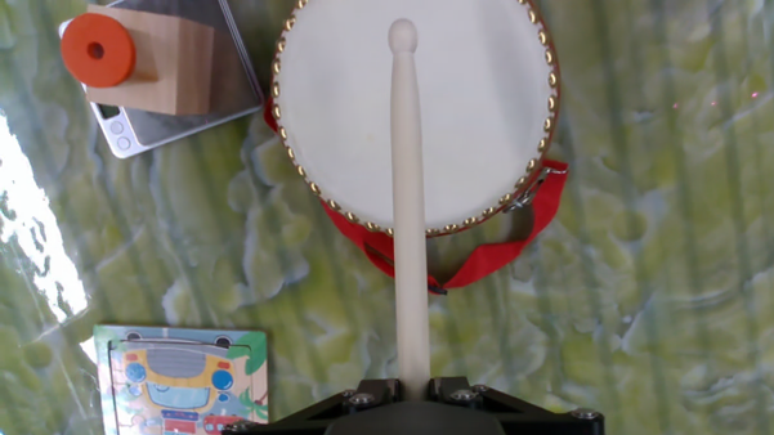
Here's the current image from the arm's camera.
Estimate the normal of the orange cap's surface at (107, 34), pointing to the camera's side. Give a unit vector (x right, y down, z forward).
(-0.05, 0.20, -0.98)
